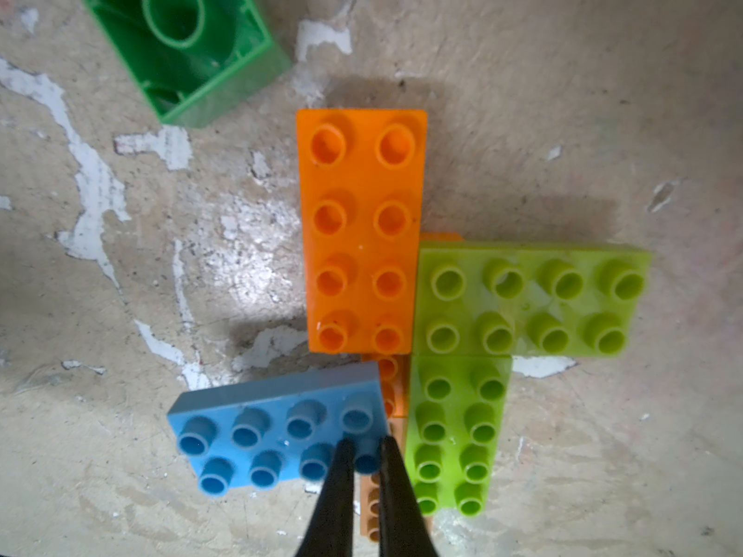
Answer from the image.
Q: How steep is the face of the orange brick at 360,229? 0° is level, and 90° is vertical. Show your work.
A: Normal (right, down, forward): x=0.02, y=0.33, z=-0.94
Up: x=0.01, y=0.36, z=-0.93
Result: 2 deg
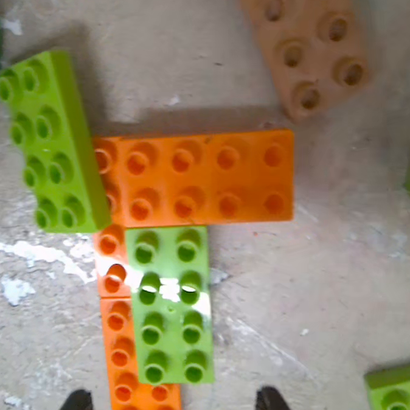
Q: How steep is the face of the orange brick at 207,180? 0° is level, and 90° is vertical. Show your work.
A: Normal (right, down, forward): x=-0.02, y=0.25, z=-0.97
Up: x=0.00, y=0.28, z=-0.96
Result: 2 deg
